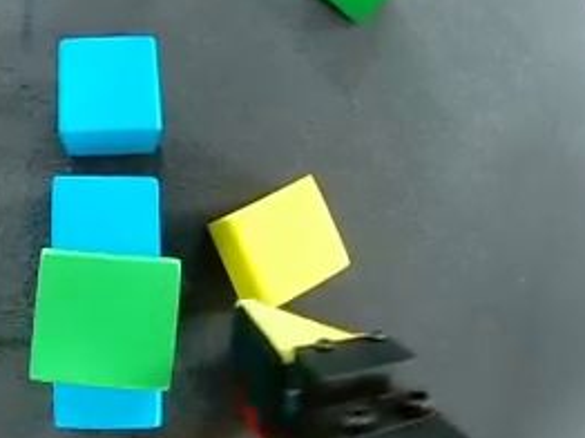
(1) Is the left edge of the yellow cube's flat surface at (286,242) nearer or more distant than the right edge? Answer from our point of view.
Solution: Nearer
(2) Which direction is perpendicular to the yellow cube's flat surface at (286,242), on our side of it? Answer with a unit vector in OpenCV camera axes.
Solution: x=0.36, y=-0.12, z=-0.92
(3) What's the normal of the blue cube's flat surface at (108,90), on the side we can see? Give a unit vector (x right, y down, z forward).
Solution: x=0.37, y=-0.11, z=-0.92
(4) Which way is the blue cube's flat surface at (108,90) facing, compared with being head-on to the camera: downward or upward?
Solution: Up
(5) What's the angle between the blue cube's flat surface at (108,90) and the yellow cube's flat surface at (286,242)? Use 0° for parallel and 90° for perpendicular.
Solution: 1 deg
